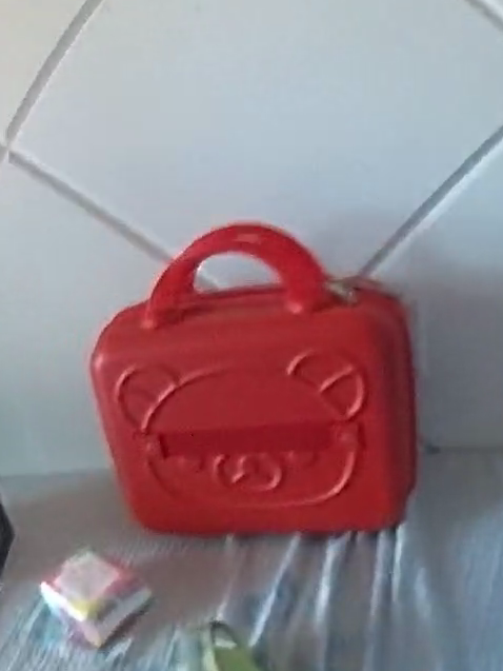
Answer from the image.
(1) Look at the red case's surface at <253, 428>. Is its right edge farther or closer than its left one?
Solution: closer
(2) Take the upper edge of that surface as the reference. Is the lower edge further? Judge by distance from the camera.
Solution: yes
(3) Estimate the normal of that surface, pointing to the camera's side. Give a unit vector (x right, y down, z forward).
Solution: (-0.20, 0.32, -0.93)
